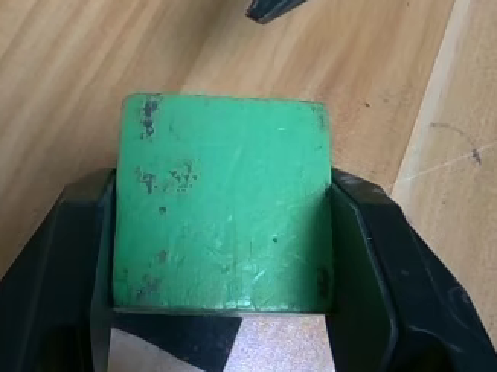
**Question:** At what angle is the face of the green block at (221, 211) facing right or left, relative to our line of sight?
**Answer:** right by 8°

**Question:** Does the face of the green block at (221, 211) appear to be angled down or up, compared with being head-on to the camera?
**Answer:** up

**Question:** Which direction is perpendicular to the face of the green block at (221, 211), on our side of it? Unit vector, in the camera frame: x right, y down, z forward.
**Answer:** [0.18, -0.23, -0.96]

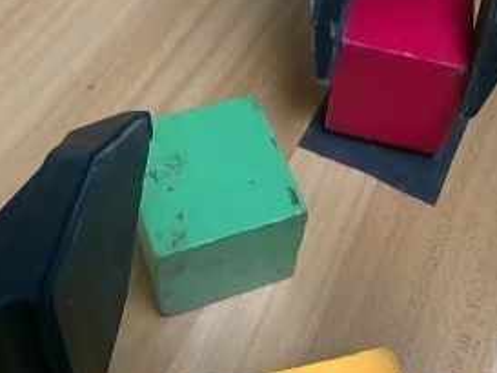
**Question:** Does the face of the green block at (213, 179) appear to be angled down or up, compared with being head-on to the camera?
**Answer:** up

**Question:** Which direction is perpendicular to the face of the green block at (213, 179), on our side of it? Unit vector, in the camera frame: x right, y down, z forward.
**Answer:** [0.01, -0.50, -0.86]

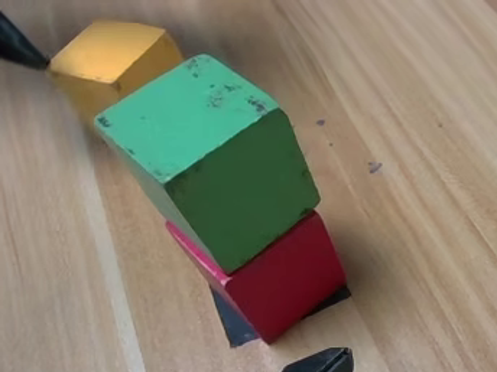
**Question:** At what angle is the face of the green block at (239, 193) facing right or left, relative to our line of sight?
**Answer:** right by 31°

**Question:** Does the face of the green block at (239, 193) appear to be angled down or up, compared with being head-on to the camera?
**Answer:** down

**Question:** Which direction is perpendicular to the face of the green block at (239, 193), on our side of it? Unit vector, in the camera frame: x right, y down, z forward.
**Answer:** [0.48, 0.40, -0.78]

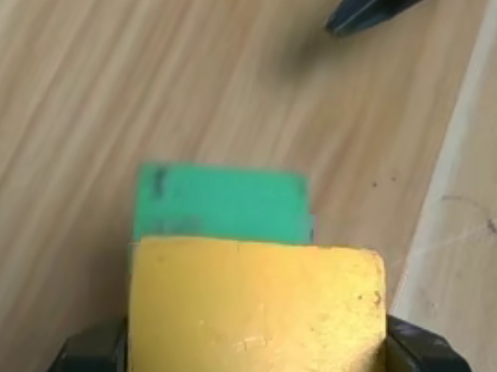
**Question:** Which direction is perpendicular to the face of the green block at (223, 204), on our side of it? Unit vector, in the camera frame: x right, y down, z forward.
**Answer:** [0.02, -0.63, -0.77]

